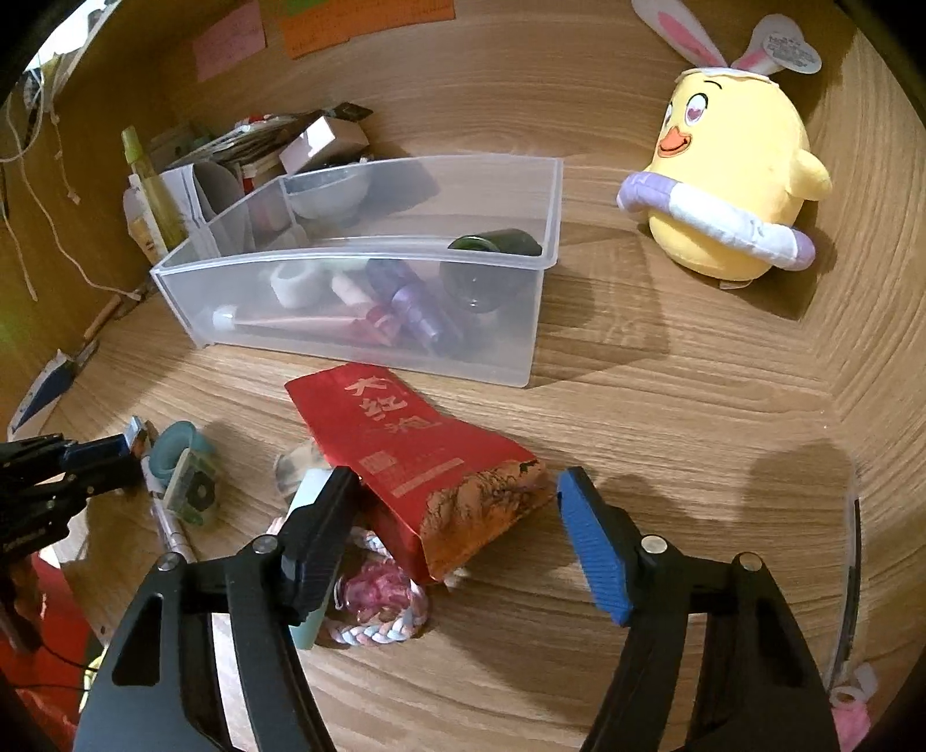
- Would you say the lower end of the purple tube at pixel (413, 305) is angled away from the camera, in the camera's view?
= Yes
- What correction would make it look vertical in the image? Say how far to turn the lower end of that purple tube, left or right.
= Turn it left by 40 degrees
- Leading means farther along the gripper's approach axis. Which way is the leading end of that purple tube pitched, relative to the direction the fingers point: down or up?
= Down
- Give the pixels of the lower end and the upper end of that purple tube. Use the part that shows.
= (453, 354) and (372, 257)
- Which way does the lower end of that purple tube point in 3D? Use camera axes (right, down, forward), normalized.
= (0.51, 0.61, 0.60)
